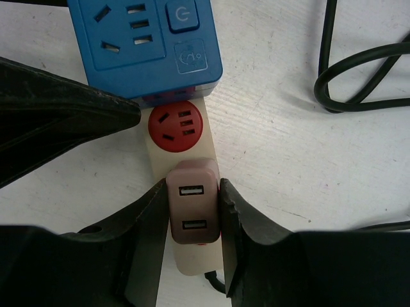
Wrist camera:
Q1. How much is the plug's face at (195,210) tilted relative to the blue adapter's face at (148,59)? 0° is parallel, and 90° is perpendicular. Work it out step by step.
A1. Normal (right, down, forward): x=-0.02, y=0.11, z=-0.99
Other normal: x=0.06, y=0.12, z=-0.99
Result: 4°

